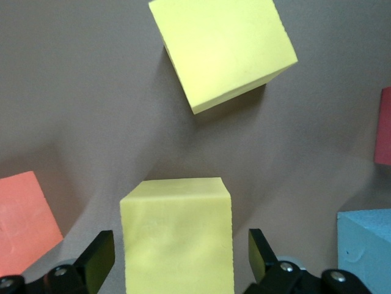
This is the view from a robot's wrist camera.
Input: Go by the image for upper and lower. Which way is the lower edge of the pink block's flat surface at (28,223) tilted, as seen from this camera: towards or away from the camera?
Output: Towards
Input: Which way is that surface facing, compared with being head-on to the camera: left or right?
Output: Right
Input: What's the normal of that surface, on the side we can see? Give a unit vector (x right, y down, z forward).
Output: [0.92, -0.38, -0.02]
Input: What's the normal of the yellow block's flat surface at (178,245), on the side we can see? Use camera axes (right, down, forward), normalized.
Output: [-0.01, 0.05, -1.00]
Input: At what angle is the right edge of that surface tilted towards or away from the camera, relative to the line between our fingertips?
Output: Towards by 1°
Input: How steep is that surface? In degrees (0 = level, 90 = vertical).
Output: 1°
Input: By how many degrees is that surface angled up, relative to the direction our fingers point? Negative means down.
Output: 4
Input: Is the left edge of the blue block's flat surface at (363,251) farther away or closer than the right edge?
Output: Farther away
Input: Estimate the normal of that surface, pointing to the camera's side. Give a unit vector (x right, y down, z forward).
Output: [-1.00, 0.07, -0.05]
